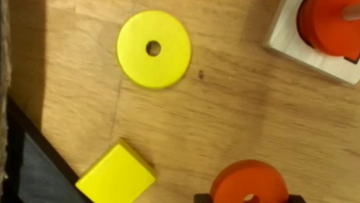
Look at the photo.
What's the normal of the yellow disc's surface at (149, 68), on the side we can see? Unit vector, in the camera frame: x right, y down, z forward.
(0.11, 0.08, -0.99)
